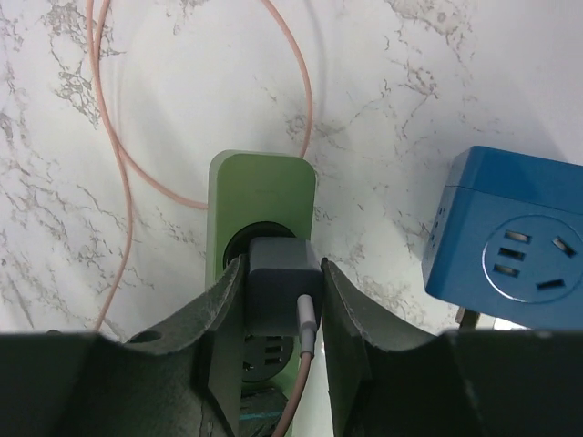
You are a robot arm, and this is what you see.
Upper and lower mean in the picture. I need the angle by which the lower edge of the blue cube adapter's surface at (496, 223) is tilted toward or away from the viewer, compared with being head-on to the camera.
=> 5° away from the viewer
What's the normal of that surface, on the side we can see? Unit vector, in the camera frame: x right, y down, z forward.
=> [-0.34, 0.08, -0.94]
